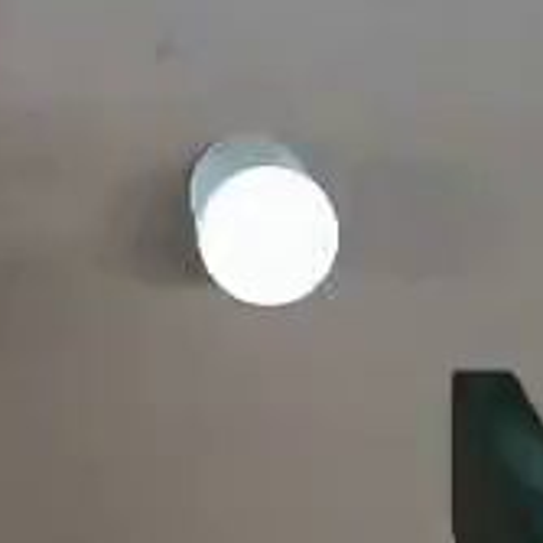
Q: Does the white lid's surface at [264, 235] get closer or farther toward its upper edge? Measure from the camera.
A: closer
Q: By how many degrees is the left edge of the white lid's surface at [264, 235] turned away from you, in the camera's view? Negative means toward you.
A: -4
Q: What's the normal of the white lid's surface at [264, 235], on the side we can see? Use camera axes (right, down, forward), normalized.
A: [0.07, 0.21, -0.97]
